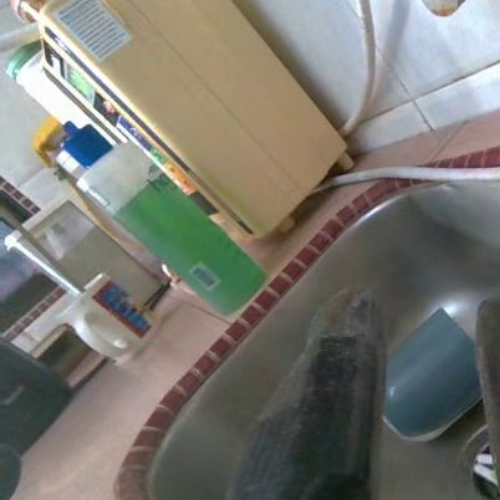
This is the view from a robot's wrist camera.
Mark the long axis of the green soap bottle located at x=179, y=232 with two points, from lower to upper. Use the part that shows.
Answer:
x=247, y=300 and x=103, y=155
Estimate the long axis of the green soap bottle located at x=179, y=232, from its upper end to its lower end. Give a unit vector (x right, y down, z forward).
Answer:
x=0.66, y=0.73, z=0.19
